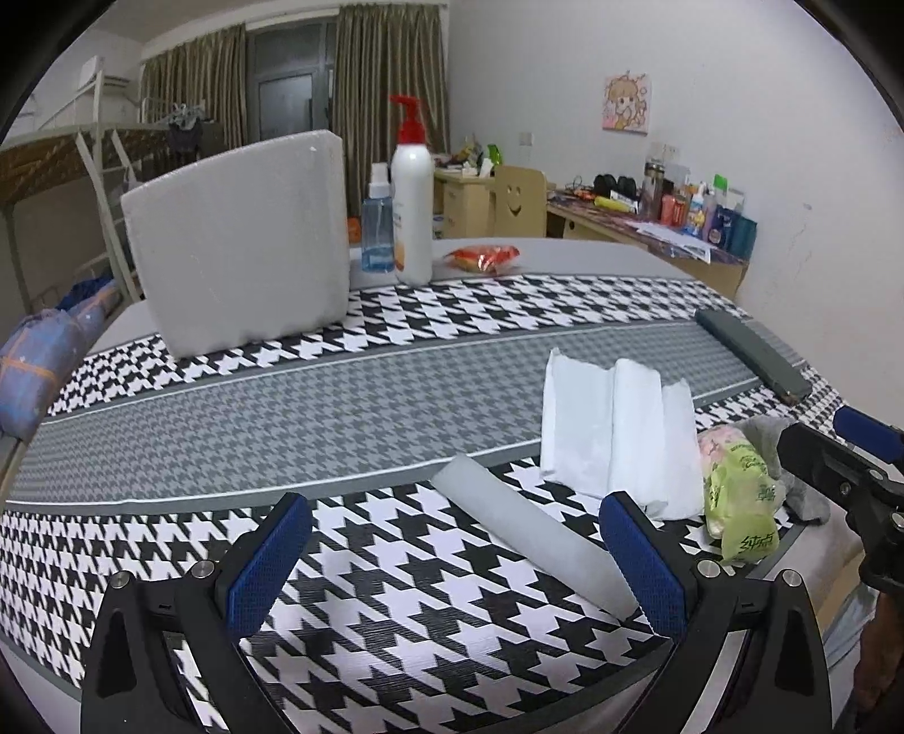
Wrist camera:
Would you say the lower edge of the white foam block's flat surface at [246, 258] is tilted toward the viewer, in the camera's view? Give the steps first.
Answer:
Normal (right, down, forward): x=0.25, y=0.61, z=-0.75
Result: nope
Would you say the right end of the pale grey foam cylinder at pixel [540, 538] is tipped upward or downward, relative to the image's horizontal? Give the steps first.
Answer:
Ends: right [638, 605]; left [444, 464]
Result: downward
